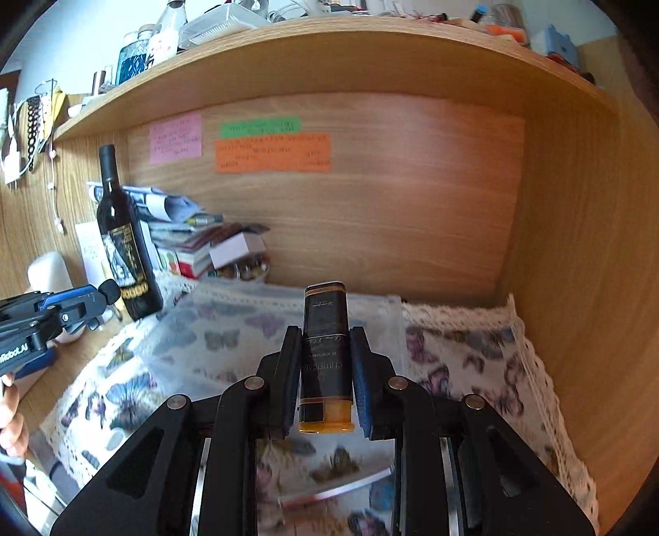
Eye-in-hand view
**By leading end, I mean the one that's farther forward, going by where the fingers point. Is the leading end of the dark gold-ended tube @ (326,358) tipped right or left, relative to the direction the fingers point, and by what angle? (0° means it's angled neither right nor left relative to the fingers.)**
0 degrees.

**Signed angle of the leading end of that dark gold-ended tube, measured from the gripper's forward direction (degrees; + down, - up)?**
-31

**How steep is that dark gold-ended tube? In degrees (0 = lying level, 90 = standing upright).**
17 degrees.

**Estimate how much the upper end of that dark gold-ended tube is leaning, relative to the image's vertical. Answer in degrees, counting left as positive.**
0

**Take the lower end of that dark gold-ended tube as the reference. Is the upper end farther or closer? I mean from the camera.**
Farther.

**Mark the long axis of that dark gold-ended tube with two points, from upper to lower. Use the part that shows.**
(326,282) and (327,433)

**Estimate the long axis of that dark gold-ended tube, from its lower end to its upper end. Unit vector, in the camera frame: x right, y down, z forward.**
[-0.02, -0.71, 0.71]

